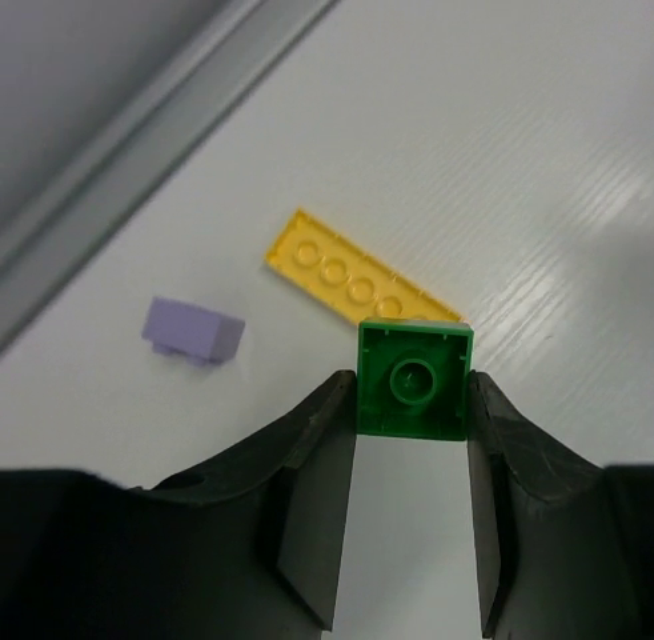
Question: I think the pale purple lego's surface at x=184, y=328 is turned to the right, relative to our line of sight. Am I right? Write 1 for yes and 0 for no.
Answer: 0

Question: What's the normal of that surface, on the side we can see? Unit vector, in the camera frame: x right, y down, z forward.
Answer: x=-0.18, y=-0.10, z=-0.98

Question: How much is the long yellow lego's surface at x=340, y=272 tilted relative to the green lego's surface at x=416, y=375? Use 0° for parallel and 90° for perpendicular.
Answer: 8°.

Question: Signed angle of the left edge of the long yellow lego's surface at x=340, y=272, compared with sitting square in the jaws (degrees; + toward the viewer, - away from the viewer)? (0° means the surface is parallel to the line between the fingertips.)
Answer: 0

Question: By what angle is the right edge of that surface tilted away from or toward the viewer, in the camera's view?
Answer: 11° toward.

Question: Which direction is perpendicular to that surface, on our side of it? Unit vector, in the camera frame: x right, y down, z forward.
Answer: x=-0.21, y=-0.05, z=-0.98

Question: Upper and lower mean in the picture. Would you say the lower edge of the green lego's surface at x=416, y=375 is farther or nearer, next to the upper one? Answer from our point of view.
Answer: Farther.

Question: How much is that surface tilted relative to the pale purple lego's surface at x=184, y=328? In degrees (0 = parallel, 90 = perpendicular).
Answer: 12°.

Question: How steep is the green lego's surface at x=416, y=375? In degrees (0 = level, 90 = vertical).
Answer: 11°.

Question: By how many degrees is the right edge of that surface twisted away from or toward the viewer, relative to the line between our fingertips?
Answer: 1° toward.

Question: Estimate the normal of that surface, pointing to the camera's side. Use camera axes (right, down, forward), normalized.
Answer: x=-0.22, y=0.10, z=-0.97

